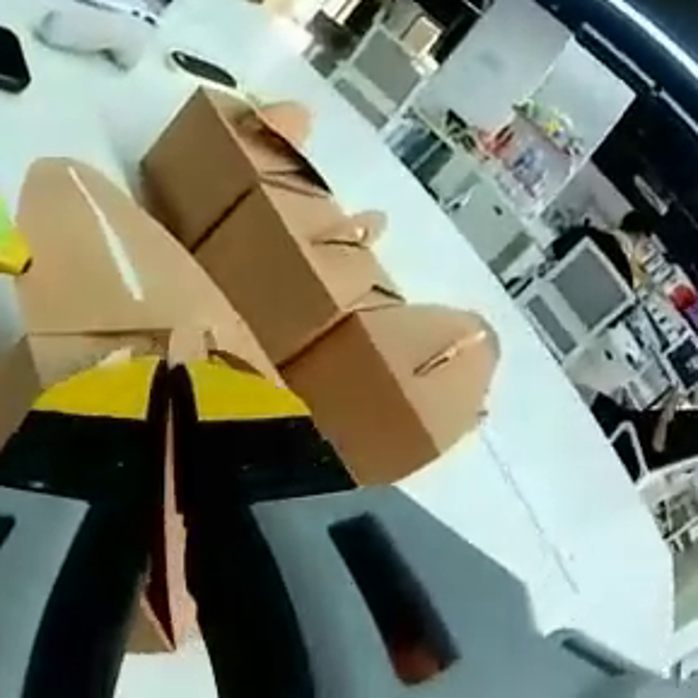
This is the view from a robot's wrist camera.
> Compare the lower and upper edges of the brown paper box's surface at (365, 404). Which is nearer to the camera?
Upper
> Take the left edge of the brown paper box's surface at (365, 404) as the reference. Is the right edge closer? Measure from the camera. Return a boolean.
True
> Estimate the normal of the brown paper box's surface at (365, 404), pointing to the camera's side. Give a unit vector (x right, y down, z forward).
x=-0.49, y=0.08, z=-0.87
